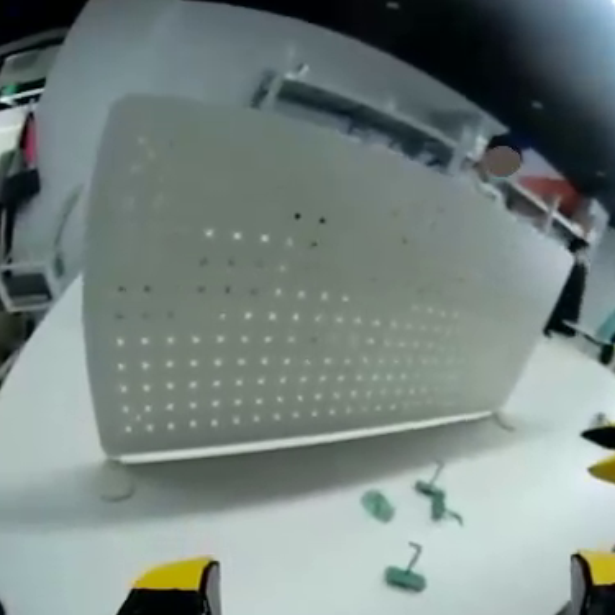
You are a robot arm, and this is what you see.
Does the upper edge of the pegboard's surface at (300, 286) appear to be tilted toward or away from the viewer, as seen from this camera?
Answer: Toward
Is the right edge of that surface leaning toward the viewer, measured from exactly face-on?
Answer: No
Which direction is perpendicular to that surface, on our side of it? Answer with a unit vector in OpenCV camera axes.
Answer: (0.36, 0.37, -0.86)
